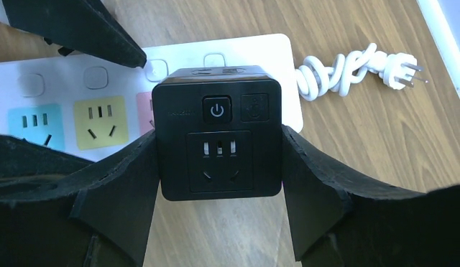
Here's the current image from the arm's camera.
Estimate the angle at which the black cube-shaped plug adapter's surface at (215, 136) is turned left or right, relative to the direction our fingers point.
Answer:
3 degrees right
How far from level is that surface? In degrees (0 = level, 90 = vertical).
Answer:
19 degrees
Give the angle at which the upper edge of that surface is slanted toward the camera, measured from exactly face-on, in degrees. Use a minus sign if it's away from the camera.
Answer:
22
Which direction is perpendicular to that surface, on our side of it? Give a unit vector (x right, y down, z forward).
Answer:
[0.03, 0.36, -0.93]
